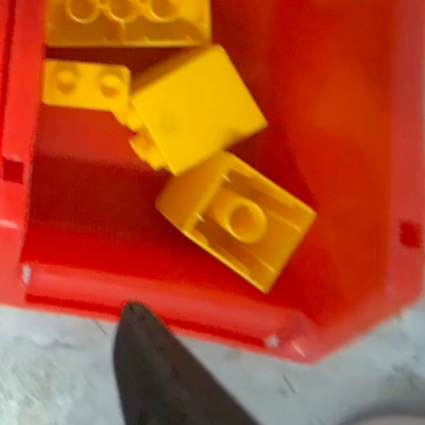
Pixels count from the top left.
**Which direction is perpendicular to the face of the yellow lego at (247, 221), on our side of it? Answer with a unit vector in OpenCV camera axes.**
(0.10, 0.21, -0.97)

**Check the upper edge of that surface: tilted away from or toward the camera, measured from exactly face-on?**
toward

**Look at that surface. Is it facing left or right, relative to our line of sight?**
right

